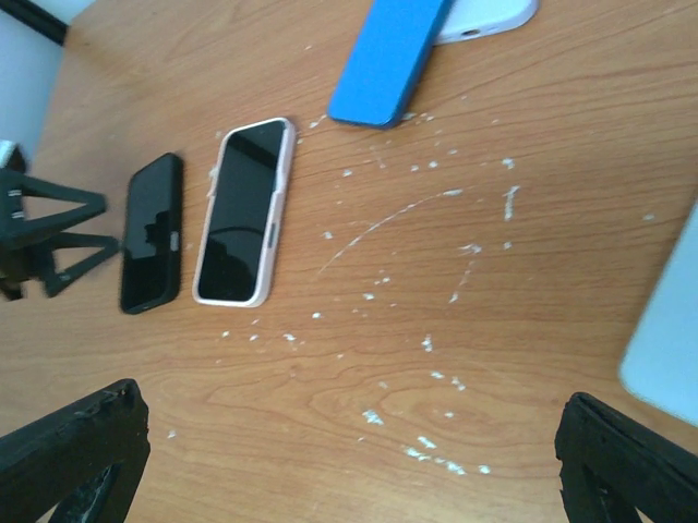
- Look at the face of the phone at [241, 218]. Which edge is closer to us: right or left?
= Right.
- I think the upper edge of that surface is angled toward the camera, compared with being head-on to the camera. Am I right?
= Nope.
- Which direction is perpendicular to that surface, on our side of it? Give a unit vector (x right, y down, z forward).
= [-0.54, -0.24, -0.81]
